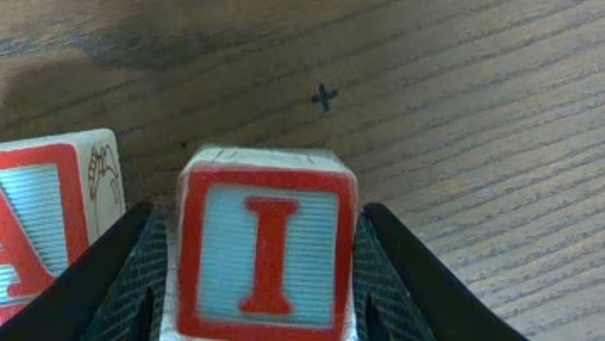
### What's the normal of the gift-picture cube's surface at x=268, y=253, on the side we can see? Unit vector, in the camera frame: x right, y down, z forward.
(0.09, 0.15, -0.98)

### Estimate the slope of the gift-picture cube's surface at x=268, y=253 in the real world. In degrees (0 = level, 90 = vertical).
2 degrees

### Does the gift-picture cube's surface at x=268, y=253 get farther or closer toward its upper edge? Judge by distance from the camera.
closer

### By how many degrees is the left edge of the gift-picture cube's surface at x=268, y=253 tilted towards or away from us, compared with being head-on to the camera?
towards by 2 degrees

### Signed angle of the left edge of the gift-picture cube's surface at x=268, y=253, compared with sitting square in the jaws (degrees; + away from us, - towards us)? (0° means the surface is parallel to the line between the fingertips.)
0

